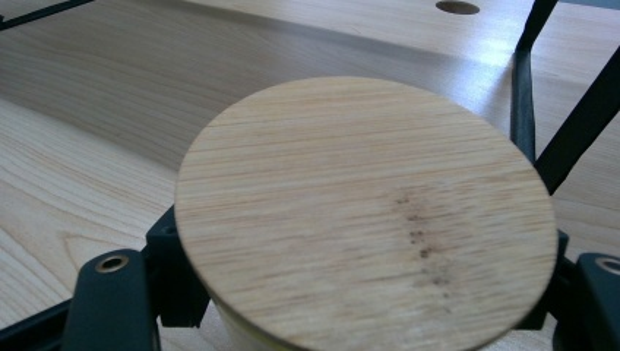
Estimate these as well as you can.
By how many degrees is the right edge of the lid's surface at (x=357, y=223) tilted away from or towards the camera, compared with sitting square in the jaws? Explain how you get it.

Normal (right, down, forward): (0.03, -0.66, -0.75)
Line between the fingertips: (1.00, 0.01, 0.01)
Result: Away by 1 deg.

